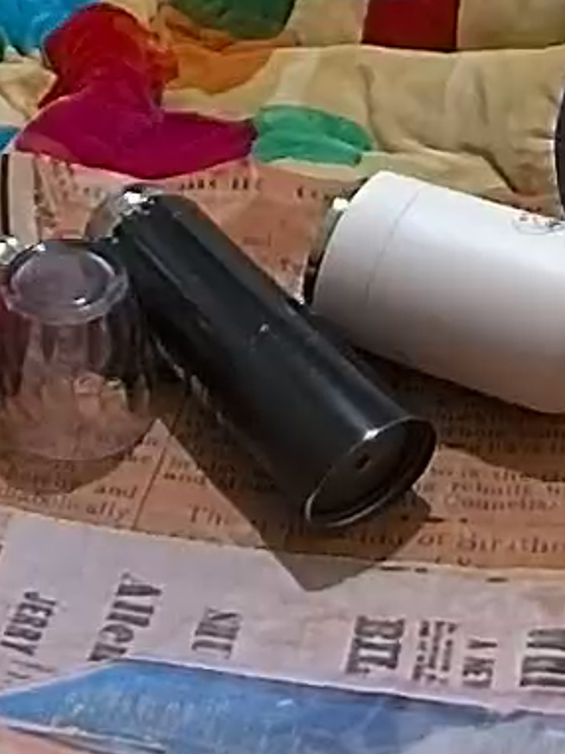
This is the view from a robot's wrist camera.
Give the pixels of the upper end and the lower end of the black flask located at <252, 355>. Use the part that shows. <118, 196> and <388, 509>
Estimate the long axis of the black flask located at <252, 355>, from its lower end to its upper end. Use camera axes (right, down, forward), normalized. x=-0.54, y=-0.64, z=0.55
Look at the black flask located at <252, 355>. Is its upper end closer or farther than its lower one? farther
